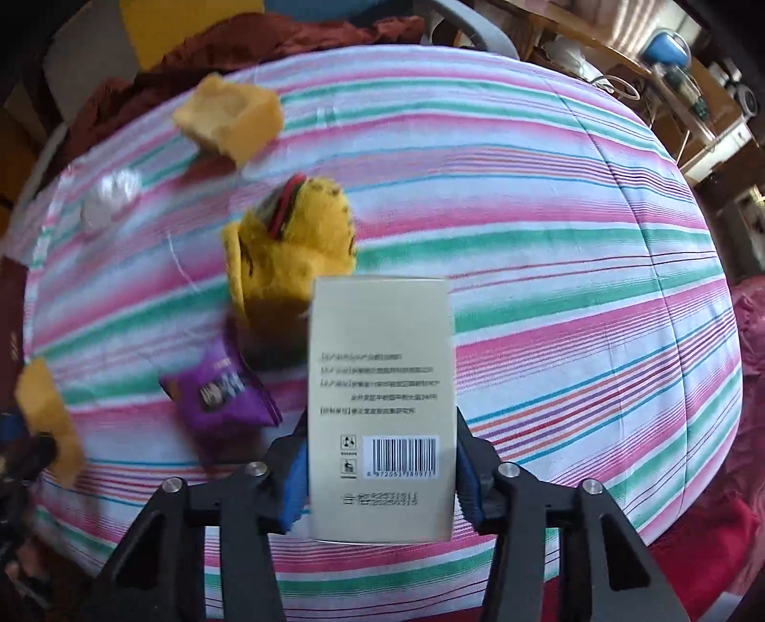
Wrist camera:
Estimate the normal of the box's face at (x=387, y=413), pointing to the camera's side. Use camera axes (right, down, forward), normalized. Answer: (0.01, -0.31, -0.95)
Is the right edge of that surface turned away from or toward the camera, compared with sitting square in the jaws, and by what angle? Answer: 0 degrees
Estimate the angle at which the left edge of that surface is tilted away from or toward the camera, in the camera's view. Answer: 2 degrees toward
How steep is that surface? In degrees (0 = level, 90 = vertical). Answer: 3 degrees
